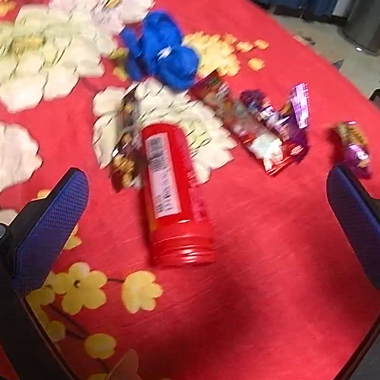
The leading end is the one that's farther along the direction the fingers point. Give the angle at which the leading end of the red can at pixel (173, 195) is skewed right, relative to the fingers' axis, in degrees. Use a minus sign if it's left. -13
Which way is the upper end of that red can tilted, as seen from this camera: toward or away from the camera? Away.
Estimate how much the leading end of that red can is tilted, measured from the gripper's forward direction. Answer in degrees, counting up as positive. 29
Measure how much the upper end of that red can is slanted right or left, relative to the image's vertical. Left by 9°.
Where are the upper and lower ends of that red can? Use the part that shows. (162, 122) and (185, 267)
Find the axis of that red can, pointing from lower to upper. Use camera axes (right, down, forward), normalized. x=-0.17, y=-0.88, z=0.45
